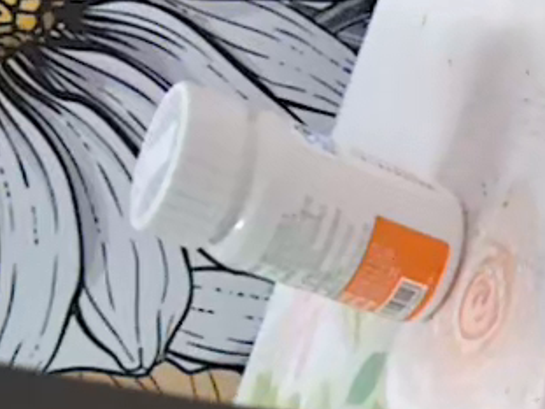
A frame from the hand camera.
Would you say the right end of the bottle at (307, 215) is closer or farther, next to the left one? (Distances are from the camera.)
farther
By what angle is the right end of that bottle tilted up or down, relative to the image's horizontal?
22° down
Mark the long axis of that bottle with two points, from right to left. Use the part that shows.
(456, 274) and (140, 149)
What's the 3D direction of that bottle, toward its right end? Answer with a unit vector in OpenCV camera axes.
[0.92, 0.34, 0.20]
